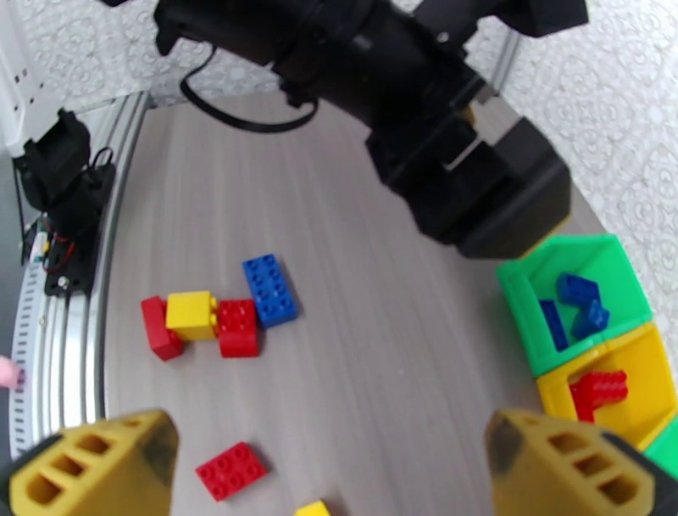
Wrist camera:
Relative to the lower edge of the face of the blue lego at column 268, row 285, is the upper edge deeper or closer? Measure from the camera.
Deeper.
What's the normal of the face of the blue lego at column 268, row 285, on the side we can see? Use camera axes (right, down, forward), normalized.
x=0.16, y=-0.56, z=-0.81
